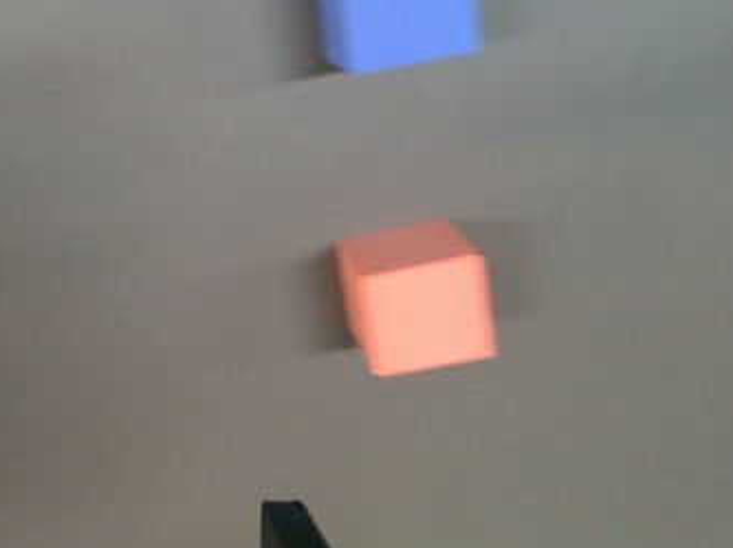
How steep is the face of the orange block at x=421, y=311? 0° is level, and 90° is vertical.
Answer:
2 degrees
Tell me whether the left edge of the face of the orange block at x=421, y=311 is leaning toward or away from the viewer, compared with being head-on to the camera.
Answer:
toward
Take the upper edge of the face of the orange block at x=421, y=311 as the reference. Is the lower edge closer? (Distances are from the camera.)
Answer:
nope
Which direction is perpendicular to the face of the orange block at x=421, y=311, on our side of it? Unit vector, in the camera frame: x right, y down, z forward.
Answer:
x=0.23, y=0.36, z=-0.90
